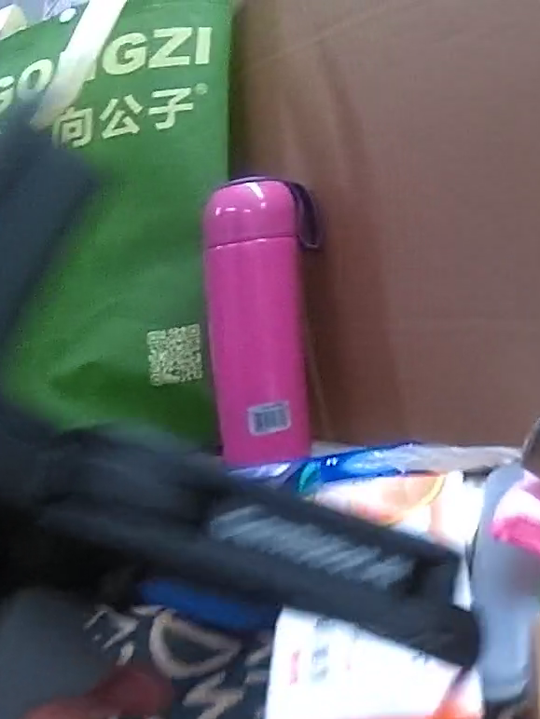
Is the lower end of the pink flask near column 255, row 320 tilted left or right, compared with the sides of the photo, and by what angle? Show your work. Ends: lower column 267, row 463; upper column 254, row 177
Result: 3° right.
